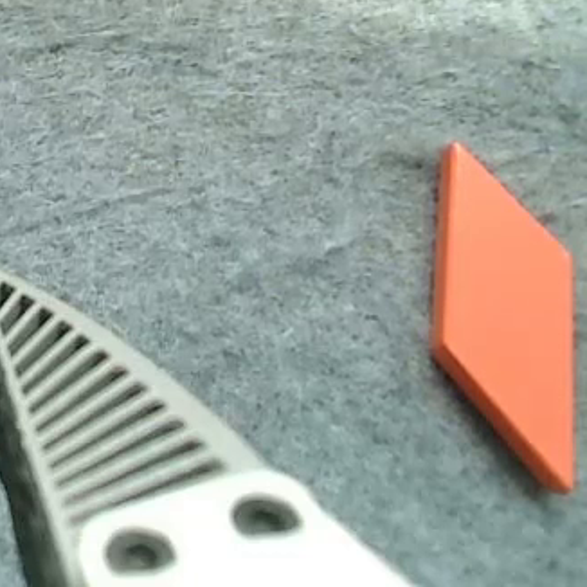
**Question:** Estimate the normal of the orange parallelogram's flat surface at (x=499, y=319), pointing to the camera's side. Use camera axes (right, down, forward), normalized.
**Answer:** (0.18, -0.24, -0.95)

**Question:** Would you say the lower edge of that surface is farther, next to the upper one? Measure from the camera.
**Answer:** No.

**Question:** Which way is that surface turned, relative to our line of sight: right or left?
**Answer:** Right.

